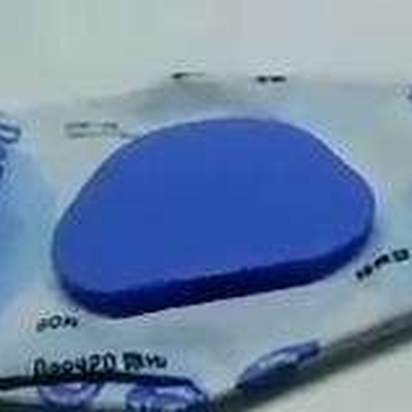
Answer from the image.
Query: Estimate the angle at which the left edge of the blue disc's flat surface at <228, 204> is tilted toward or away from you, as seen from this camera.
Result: 7° away from me
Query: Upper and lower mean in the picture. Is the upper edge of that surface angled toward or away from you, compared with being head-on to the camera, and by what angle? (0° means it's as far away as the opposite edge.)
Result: 44° away from me
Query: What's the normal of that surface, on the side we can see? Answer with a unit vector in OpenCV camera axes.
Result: [-0.12, -0.69, -0.72]
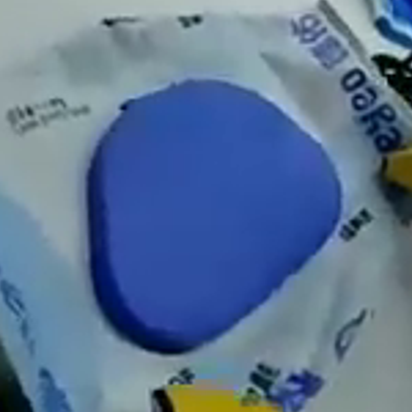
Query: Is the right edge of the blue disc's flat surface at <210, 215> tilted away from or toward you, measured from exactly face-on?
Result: Away from me
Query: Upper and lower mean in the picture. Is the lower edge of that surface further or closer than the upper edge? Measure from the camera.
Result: Closer
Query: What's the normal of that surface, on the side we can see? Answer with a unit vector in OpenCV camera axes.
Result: [0.59, -0.34, -0.73]
